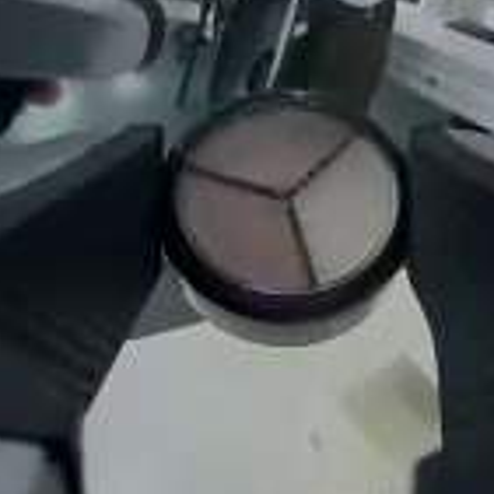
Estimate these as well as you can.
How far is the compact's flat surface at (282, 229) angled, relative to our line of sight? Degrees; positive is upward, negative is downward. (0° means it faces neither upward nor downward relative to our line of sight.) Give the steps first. Normal (right, down, forward): x=0.02, y=0.09, z=-1.00
Result: -3
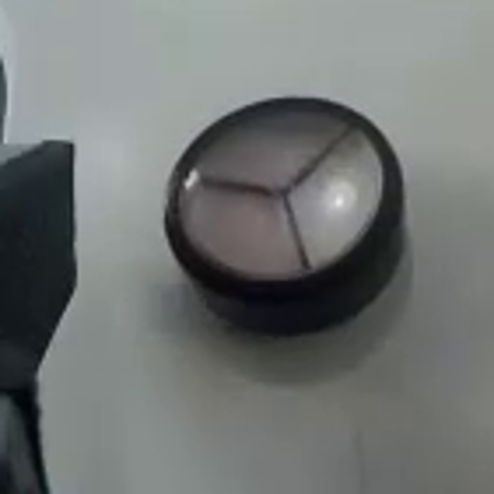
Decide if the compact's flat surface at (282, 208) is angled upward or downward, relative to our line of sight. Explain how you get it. Normal (right, down, forward): x=-0.28, y=-0.32, z=-0.91
Result: Upward.
